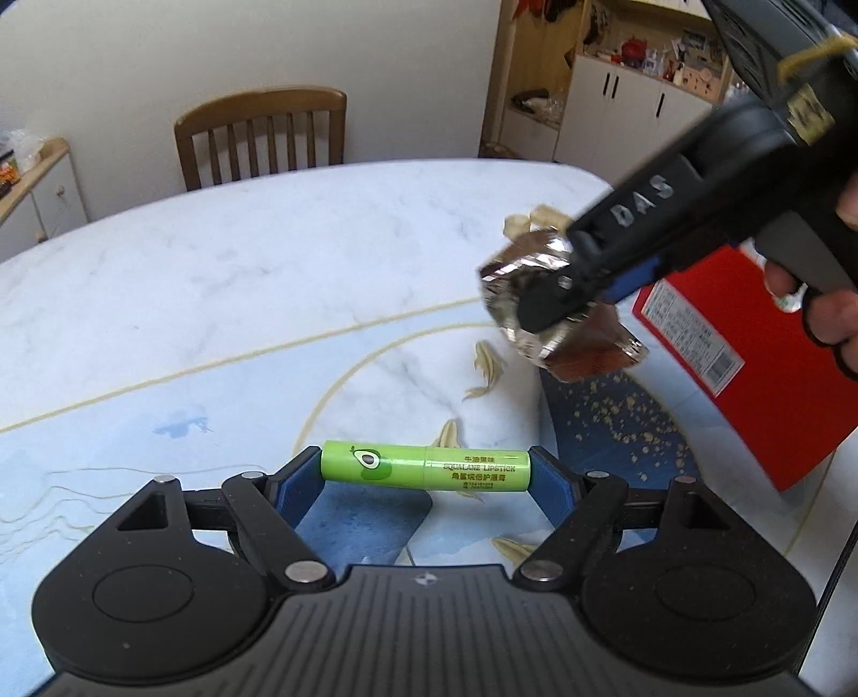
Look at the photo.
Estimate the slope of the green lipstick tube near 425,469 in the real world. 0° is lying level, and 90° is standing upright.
6 degrees
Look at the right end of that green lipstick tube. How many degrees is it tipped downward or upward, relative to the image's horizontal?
down by 3 degrees
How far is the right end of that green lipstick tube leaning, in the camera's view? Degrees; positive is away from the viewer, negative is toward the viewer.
-2
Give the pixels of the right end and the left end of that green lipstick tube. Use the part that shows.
529,472 and 321,460
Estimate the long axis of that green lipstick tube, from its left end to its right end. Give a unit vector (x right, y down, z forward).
[1.00, 0.05, -0.04]
